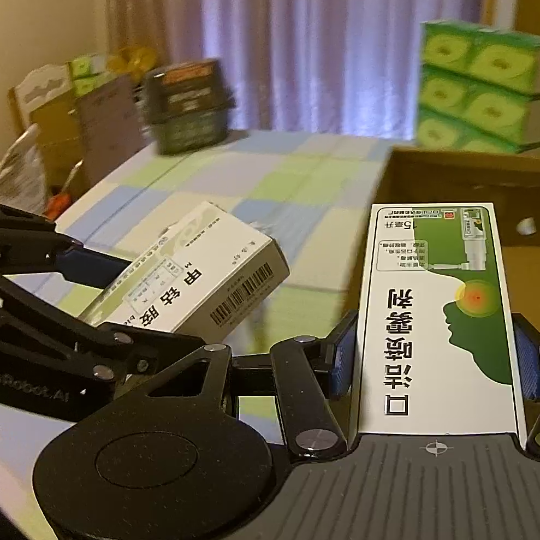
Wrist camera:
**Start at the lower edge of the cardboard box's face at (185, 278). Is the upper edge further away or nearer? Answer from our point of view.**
Further away.

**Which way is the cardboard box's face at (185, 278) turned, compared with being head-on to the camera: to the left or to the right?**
Left.

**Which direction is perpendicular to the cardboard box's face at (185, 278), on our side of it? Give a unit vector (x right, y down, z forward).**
(-0.38, -0.66, -0.65)

